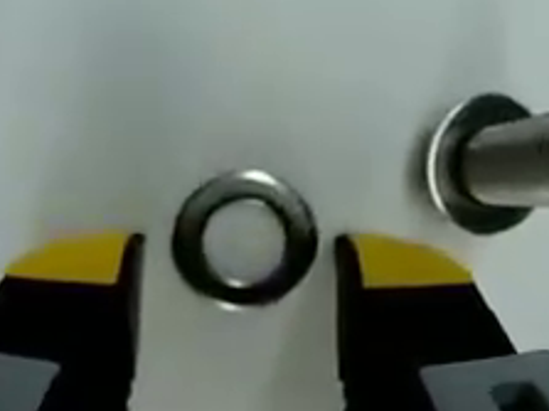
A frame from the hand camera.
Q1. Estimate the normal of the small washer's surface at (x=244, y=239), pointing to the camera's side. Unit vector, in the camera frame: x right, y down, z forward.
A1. x=0.08, y=0.08, z=-0.99

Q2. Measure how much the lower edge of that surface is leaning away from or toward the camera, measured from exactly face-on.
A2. away by 8°

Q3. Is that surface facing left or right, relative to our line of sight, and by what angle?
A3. right by 1°

